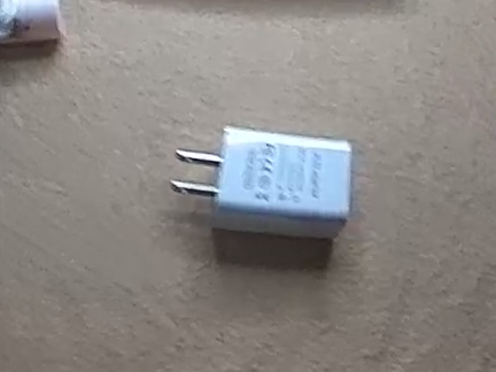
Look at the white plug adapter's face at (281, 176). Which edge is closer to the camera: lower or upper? the lower edge
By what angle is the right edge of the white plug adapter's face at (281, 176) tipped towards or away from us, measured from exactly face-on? away from us by 8 deg
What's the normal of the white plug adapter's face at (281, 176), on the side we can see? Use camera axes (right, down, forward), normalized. [0.09, -0.37, -0.93]
